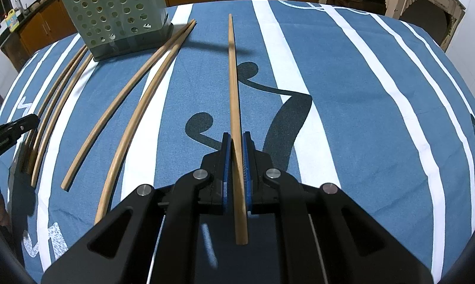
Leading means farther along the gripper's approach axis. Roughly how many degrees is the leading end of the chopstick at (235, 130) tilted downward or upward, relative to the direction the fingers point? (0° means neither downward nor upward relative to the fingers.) 33 degrees up
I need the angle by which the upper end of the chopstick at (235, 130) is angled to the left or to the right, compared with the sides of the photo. 3 degrees left
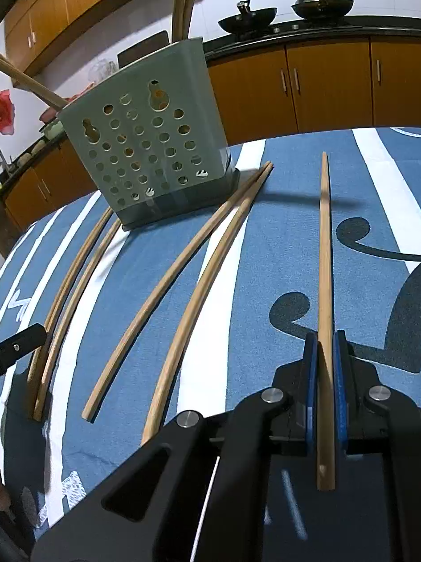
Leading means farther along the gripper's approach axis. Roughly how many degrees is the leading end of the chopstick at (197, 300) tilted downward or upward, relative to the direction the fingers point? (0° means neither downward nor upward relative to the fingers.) 35 degrees up
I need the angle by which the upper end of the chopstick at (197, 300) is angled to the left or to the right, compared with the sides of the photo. 24 degrees right
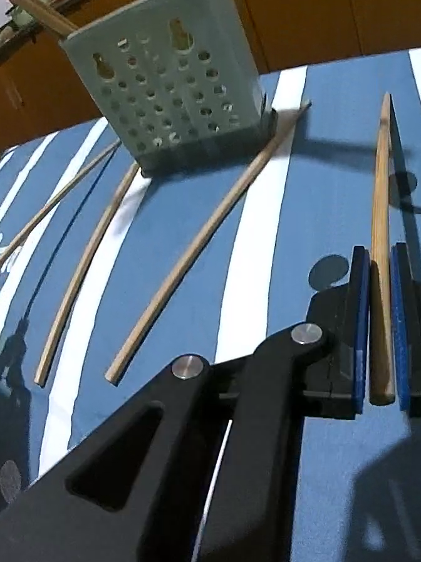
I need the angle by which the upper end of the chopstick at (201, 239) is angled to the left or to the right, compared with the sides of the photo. 35 degrees right
